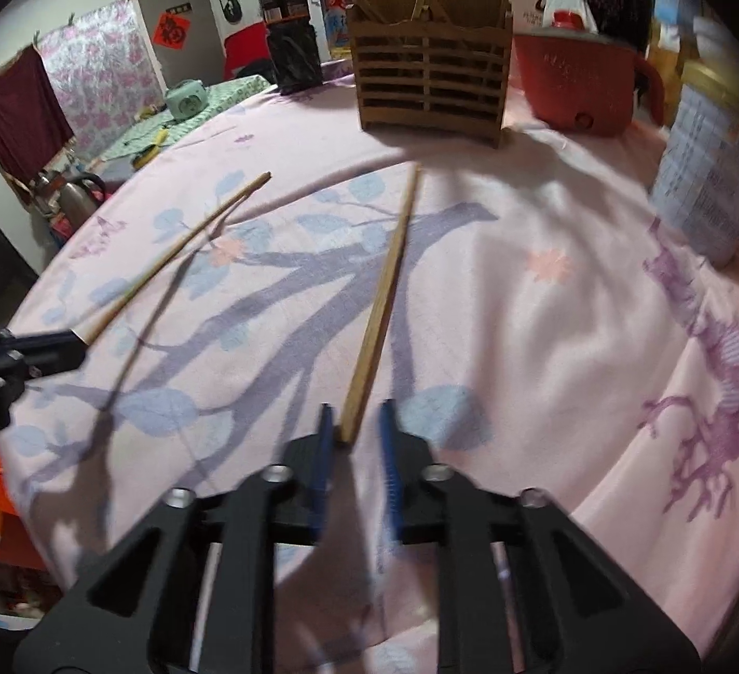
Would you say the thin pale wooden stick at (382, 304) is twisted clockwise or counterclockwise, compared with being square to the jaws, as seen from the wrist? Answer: CW
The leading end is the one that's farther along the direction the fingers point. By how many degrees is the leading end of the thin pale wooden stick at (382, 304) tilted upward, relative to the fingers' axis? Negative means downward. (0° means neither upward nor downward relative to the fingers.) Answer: 44
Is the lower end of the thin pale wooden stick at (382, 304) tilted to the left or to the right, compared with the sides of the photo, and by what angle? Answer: left by 15 degrees
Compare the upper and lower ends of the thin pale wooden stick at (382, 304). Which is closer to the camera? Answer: lower
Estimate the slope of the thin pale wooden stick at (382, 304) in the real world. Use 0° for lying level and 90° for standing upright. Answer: 0 degrees
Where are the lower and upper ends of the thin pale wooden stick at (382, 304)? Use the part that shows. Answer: (345, 444) and (417, 164)
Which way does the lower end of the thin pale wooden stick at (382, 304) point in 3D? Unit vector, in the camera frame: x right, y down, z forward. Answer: (-0.23, 0.84, -0.50)
